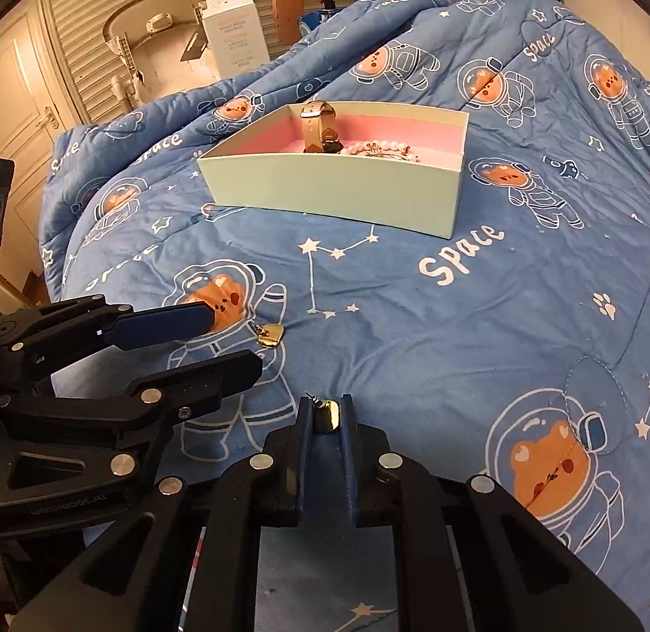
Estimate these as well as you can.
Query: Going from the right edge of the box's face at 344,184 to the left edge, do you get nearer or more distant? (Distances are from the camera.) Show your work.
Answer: Normal (right, down, forward): (-0.42, 0.76, -0.50)
Result: more distant
